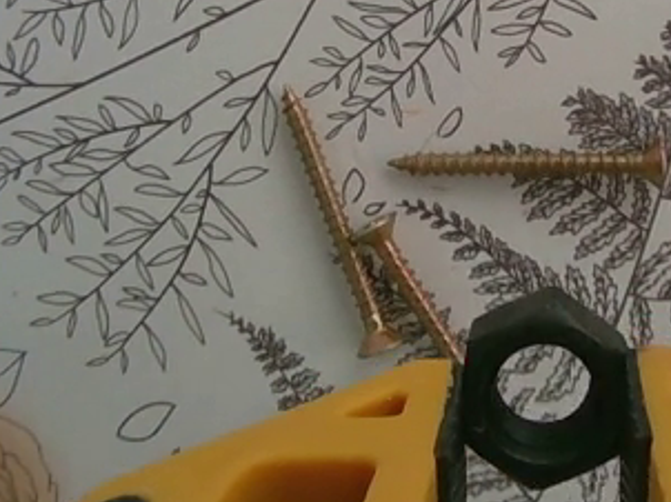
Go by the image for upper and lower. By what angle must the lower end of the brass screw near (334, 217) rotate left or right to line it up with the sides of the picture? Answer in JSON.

{"turn": "left", "degrees": 20}

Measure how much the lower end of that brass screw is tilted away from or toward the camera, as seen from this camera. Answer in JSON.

{"direction": "away", "degrees": 1}

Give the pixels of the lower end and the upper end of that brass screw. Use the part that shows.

(384, 350) and (286, 87)

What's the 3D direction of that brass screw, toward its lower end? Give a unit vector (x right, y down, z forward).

(0.36, 0.93, 0.05)

